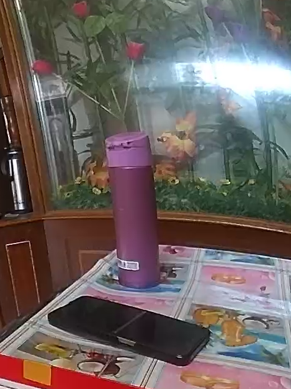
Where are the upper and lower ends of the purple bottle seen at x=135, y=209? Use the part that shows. x=125, y=132 and x=140, y=288
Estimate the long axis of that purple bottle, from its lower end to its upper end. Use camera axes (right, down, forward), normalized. x=-0.06, y=-1.00, z=-0.08
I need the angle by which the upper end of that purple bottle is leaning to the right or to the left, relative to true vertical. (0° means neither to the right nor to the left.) 4 degrees left
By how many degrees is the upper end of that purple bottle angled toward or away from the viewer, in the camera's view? 7 degrees toward
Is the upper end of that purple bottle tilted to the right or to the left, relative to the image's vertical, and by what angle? 6 degrees left
